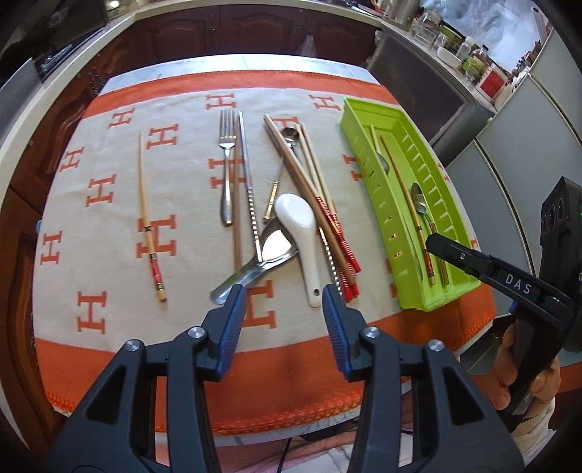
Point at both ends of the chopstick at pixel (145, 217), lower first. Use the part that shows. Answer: (164, 301) and (140, 132)
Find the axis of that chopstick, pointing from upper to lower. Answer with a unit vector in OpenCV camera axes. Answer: x=0.42, y=0.86, z=-0.28
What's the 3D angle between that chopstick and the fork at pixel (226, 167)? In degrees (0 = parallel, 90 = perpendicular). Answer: 16 degrees.
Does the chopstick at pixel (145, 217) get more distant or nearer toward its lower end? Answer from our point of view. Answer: Nearer.
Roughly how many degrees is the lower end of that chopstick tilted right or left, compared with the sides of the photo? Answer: Right by 8 degrees.
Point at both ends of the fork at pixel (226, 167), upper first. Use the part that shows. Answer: (228, 109) and (227, 226)
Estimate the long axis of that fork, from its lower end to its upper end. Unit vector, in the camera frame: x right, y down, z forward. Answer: x=-0.15, y=-0.92, z=0.35
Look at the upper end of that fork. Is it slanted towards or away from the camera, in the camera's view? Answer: Away.
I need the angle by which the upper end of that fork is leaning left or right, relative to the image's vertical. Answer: Right by 1 degree.
